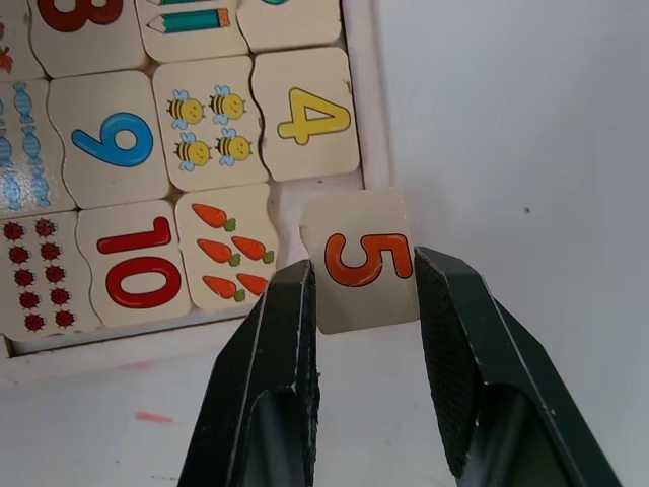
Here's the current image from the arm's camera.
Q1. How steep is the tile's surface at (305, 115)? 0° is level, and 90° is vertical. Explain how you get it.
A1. Normal (right, down, forward): x=0.11, y=0.18, z=-0.98
Up: x=0.11, y=0.18, z=-0.98
Result: 0°

